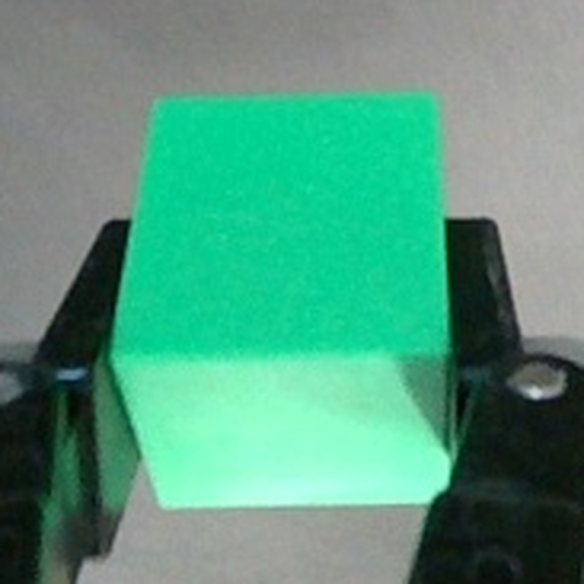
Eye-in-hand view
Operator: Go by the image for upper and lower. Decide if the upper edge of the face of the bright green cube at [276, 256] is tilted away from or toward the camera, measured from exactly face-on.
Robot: Away from the camera.
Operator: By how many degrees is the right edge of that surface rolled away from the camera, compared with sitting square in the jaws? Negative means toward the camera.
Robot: 0
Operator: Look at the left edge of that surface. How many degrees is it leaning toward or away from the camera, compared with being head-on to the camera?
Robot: 5° away from the camera.
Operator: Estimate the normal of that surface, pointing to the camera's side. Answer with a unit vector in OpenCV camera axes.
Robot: x=-0.07, y=-0.57, z=-0.82
